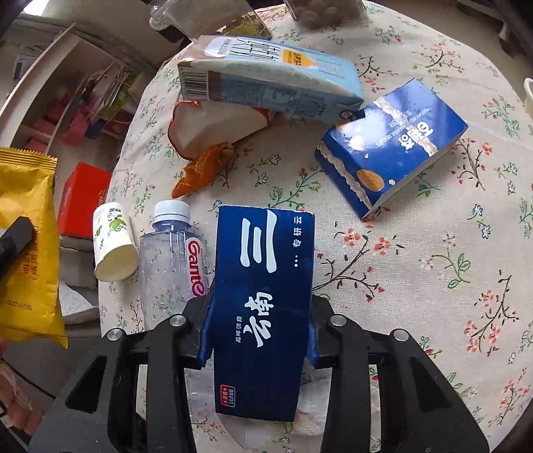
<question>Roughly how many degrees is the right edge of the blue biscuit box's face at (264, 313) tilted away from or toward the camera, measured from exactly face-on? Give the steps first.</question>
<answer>Normal (right, down, forward): (-0.07, -0.08, -0.99)
Result: toward the camera by 5 degrees</answer>
